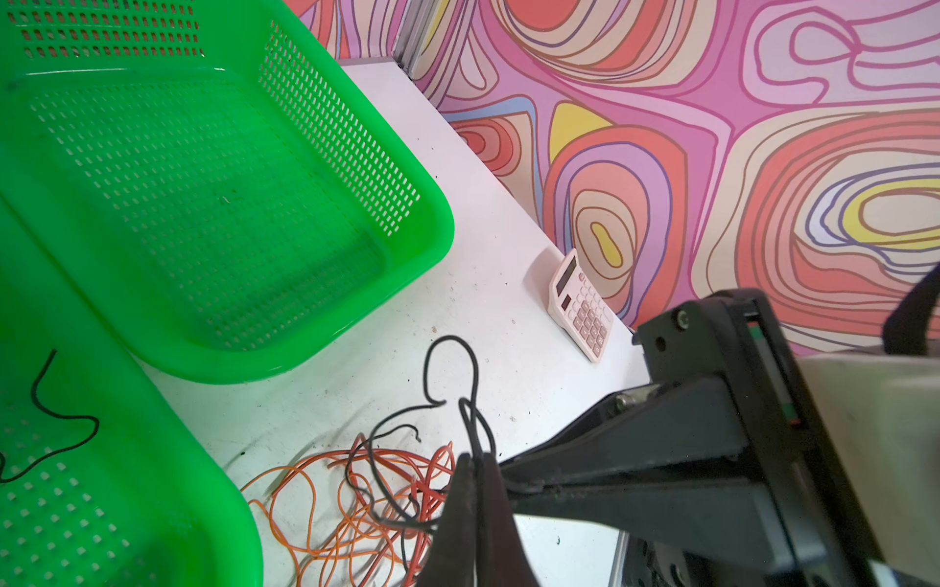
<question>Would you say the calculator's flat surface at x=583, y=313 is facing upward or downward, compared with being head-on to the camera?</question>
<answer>upward</answer>
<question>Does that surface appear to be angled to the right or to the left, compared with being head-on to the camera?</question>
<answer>to the right</answer>
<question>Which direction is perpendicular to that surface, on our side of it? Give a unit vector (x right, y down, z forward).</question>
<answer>(0.60, -0.34, -0.73)</answer>
